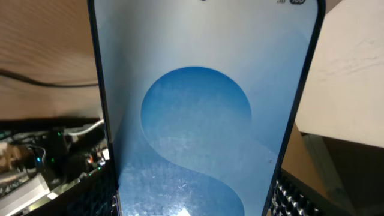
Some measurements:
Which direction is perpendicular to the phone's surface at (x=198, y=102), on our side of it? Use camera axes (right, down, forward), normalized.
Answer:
x=-0.06, y=0.36, z=-0.93
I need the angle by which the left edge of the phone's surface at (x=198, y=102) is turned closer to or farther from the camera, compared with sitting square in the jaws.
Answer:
Farther from the camera by 3 degrees.
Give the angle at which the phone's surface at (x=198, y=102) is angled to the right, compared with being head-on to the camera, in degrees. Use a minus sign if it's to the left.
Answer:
-1
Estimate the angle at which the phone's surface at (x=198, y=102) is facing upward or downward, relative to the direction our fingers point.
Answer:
Upward by 5 degrees.
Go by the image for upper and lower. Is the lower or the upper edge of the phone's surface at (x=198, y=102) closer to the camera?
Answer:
The upper edge.
